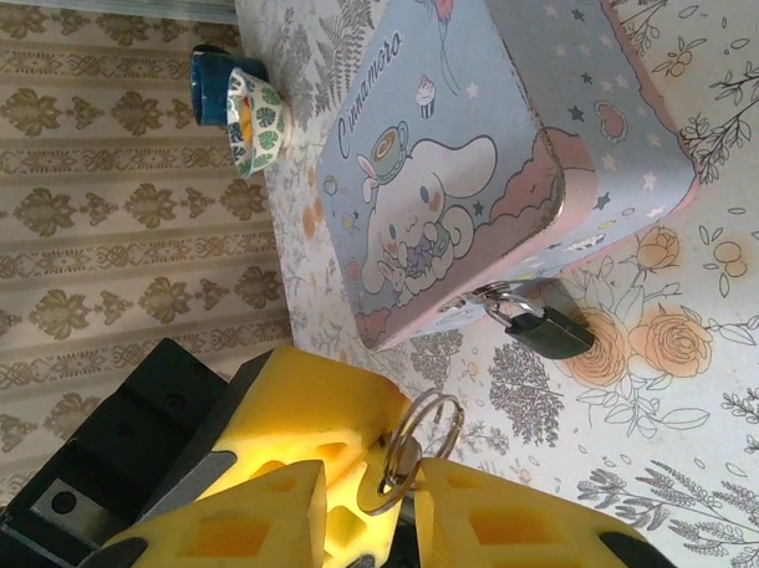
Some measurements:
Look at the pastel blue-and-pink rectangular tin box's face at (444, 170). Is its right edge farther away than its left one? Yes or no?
No

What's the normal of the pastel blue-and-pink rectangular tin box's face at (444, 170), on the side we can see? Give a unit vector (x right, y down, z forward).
[-0.88, 0.15, -0.45]

